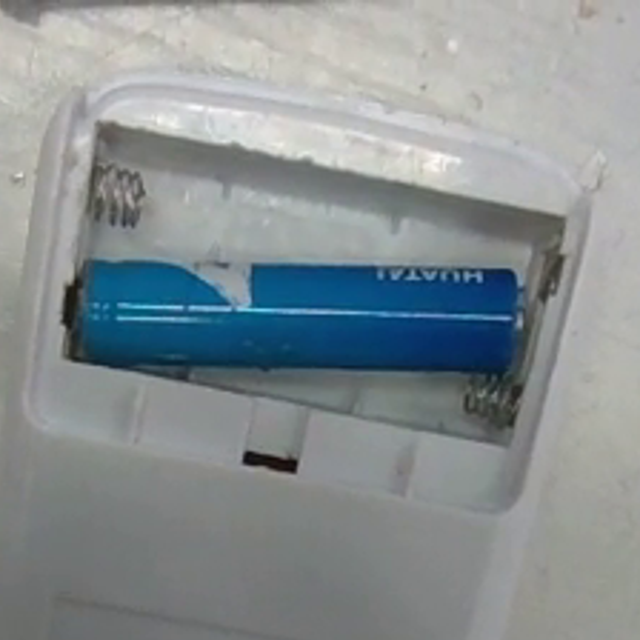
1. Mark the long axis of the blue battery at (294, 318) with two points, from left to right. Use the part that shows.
(72, 312) and (521, 325)
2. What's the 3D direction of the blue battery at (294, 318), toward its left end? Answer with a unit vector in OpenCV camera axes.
x=-1.00, y=-0.04, z=-0.08
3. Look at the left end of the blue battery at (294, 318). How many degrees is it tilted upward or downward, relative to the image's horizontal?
Up by 2°.
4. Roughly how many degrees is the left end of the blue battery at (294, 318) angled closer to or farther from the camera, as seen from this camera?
Closer by 3°.
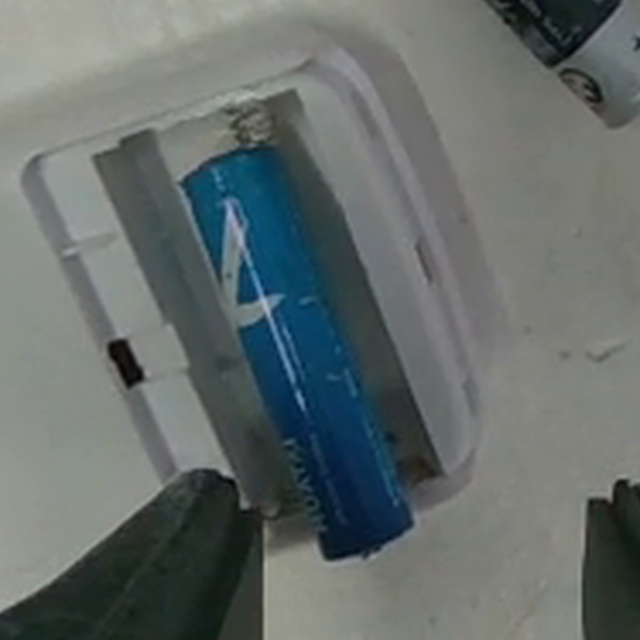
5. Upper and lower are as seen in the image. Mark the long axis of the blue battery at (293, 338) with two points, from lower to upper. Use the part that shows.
(372, 550) and (213, 124)
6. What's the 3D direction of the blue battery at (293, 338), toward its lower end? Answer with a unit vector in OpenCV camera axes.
x=0.35, y=0.94, z=0.07
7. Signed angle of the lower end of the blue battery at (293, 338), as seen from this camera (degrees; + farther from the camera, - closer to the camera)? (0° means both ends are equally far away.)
4
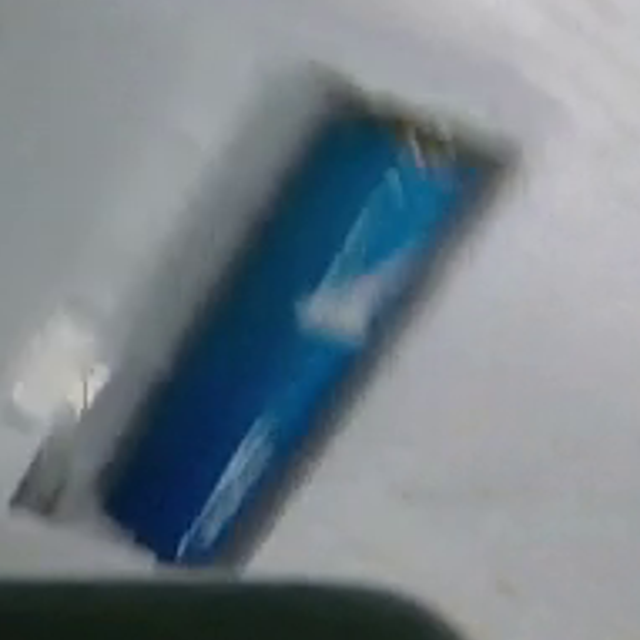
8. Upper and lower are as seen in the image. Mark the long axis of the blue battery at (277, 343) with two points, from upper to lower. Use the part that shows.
(411, 124) and (149, 551)
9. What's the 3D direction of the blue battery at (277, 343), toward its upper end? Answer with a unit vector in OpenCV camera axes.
x=0.47, y=-0.87, z=-0.12
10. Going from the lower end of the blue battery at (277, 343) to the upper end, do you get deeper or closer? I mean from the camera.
Closer.
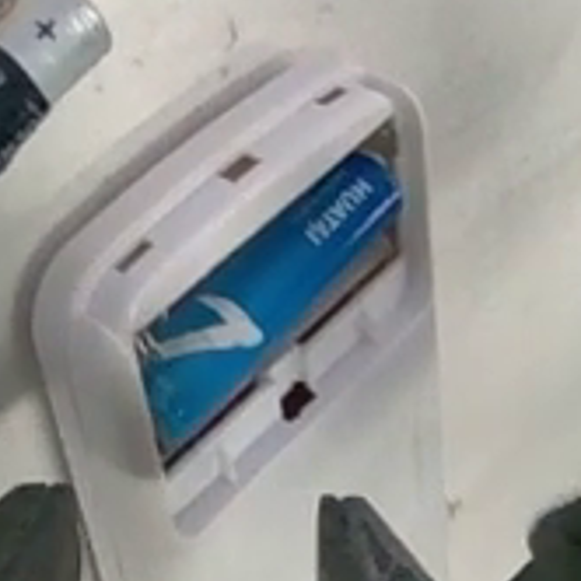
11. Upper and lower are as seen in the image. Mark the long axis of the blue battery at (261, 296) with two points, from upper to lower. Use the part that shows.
(387, 166) and (137, 425)
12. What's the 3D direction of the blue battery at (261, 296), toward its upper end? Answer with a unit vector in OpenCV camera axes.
x=0.60, y=-0.63, z=0.49
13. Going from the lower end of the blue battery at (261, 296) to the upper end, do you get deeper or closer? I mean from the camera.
Deeper.
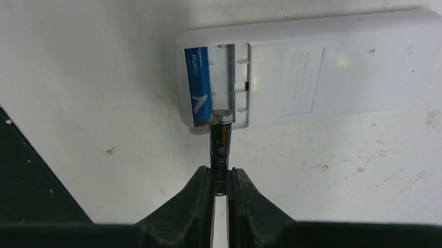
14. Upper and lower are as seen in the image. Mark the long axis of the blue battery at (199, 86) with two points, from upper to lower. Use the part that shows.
(195, 47) and (203, 124)
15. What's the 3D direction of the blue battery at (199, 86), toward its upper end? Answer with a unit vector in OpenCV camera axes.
x=-0.04, y=-0.74, z=-0.67
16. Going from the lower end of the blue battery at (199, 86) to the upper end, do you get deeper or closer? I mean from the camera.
Closer.
